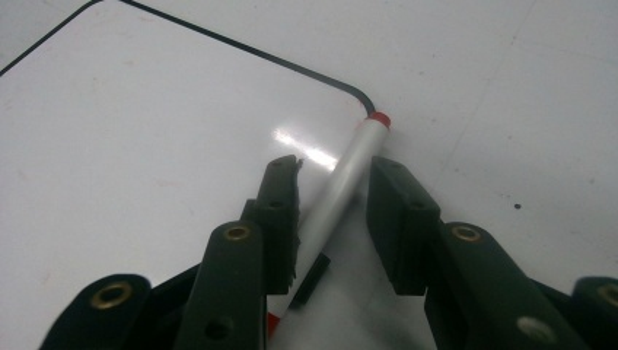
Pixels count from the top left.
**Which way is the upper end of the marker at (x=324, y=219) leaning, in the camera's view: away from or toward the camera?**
away from the camera

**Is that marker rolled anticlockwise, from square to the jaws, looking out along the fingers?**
no

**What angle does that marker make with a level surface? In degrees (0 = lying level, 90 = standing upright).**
1°

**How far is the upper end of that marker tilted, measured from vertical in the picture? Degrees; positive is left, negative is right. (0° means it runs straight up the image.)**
-27

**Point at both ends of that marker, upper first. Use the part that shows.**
(x=380, y=112) and (x=265, y=333)

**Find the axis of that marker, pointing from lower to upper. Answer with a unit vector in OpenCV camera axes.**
x=0.47, y=-0.82, z=0.34

